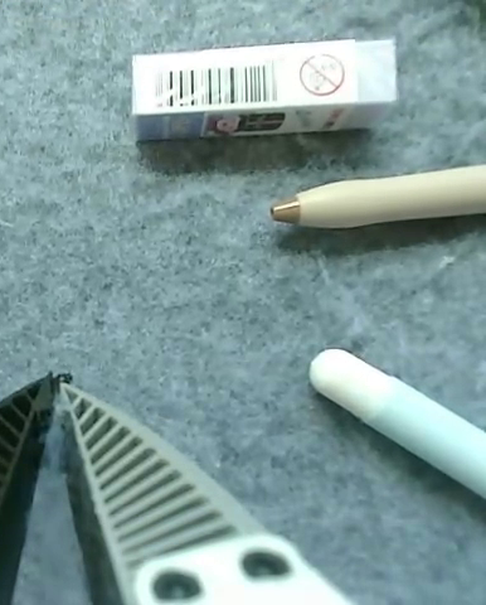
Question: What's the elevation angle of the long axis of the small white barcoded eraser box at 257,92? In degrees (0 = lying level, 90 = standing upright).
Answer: 2 degrees

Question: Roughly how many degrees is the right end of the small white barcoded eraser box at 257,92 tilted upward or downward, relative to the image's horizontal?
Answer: up by 3 degrees

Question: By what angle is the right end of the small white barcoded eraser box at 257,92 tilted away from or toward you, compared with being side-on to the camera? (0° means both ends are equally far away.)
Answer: away by 10 degrees

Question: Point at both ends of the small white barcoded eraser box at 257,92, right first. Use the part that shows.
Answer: 398,86 and 132,98

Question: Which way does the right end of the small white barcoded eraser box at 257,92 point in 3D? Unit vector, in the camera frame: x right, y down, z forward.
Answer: [0.99, 0.00, 0.16]

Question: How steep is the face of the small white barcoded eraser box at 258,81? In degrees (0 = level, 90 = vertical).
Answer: 3 degrees

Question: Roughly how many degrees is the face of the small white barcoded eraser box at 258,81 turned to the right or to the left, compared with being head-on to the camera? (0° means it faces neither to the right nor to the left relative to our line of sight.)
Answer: right by 9 degrees

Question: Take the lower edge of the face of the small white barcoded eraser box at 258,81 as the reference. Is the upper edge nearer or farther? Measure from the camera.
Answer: farther

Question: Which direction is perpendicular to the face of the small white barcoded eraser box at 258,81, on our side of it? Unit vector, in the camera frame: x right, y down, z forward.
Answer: [0.13, -0.10, -0.99]

